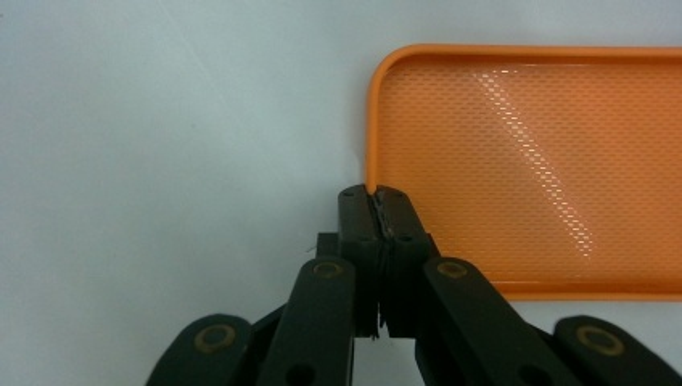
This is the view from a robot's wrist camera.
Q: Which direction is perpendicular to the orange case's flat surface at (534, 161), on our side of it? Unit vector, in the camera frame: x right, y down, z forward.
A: [0.03, 0.13, -0.99]
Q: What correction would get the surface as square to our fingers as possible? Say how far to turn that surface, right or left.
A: Turn it 1 degree left.
